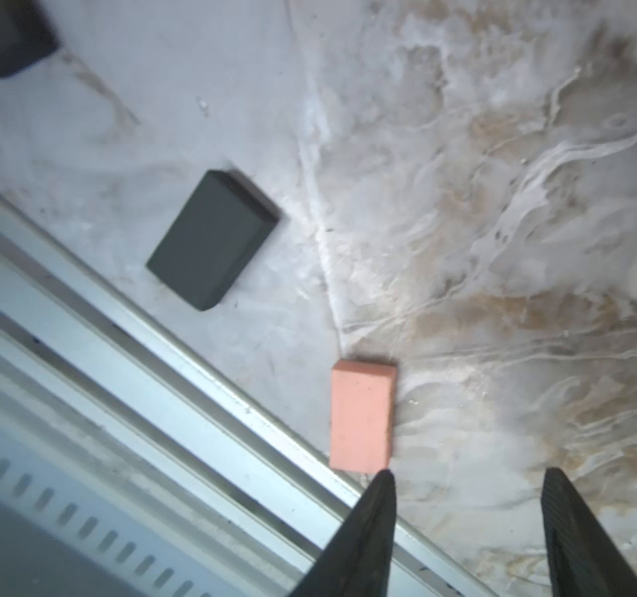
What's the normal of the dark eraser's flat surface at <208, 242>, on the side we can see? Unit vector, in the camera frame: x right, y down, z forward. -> x=-0.41, y=0.28, z=-0.87
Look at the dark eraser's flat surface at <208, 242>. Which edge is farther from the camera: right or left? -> Left.
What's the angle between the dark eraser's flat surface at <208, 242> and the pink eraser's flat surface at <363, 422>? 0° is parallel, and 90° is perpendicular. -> 1°.
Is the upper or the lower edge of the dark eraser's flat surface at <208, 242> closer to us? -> Upper.
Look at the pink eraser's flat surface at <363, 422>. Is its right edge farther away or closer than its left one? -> Closer.
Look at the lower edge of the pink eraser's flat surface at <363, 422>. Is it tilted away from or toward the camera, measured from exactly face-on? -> Away.
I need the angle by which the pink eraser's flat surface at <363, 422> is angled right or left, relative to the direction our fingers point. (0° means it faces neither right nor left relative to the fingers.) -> Right by 1°.
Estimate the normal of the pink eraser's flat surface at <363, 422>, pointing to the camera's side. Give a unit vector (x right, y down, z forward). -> x=-0.40, y=0.27, z=-0.88
